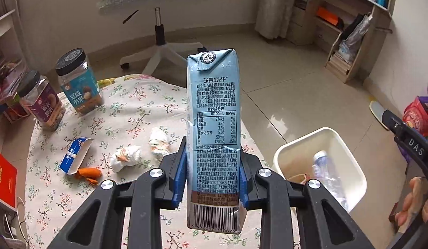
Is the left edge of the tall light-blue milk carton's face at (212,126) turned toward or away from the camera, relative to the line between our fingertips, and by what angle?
Away from the camera by 12°.
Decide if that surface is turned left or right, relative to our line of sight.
Left.
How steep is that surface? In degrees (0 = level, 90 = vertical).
34°.
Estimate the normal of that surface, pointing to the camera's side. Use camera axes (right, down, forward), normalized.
x=-0.17, y=-0.08, z=-0.98
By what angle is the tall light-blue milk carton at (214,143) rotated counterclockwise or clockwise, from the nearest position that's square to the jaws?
Counterclockwise by 1°.
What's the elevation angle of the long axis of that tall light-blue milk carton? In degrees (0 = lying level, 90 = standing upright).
31°.
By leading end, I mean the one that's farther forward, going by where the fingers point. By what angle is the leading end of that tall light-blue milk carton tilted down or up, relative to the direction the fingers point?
Up by 61°.
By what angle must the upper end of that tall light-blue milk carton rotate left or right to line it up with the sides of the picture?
Turn it right by 1°.
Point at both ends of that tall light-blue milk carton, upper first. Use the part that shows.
(212,49) and (214,235)
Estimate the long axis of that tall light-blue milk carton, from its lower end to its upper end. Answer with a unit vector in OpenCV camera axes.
x=-0.01, y=-1.00, z=0.10
